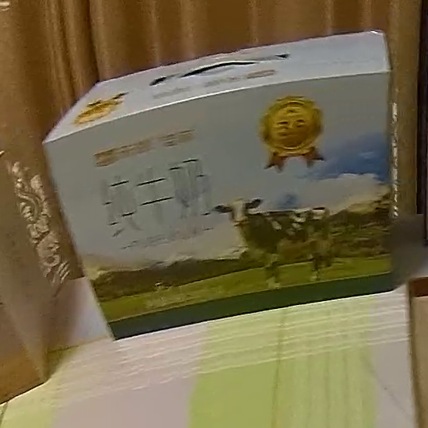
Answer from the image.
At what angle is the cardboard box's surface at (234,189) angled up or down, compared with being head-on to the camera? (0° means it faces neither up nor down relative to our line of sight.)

Down by 27°

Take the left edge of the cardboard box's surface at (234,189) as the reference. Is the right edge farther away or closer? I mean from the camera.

Closer

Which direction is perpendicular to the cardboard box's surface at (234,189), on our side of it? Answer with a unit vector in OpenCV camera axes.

[-0.15, 0.48, -0.86]

